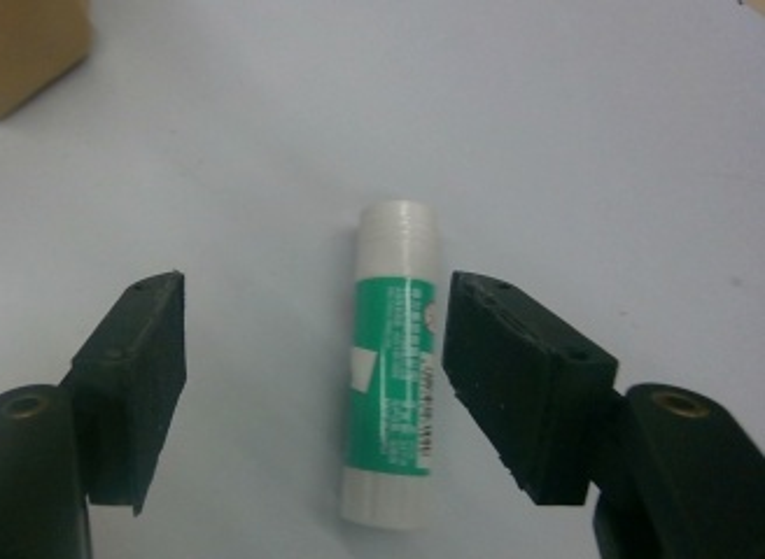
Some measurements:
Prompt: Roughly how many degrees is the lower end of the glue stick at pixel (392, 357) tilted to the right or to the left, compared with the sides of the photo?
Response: 2 deg to the left

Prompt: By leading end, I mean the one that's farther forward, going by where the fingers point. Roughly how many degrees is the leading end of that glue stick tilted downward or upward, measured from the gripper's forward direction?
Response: 57 deg upward

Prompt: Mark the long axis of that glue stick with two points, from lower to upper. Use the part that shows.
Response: (387, 527) and (396, 201)

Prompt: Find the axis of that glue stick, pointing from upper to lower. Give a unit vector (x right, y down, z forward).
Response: (-0.03, 0.96, -0.27)

